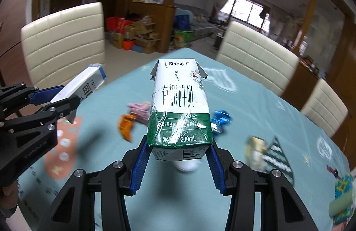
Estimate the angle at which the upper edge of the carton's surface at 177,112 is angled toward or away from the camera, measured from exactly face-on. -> 31 deg away from the camera.
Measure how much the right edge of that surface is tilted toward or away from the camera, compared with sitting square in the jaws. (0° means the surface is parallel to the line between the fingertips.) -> 3 deg away from the camera.
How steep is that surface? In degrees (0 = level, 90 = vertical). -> 14 deg.
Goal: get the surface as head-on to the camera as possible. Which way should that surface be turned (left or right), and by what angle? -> Turn it 4 deg left.
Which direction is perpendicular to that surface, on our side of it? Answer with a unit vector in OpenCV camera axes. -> [0.06, -0.49, -0.87]
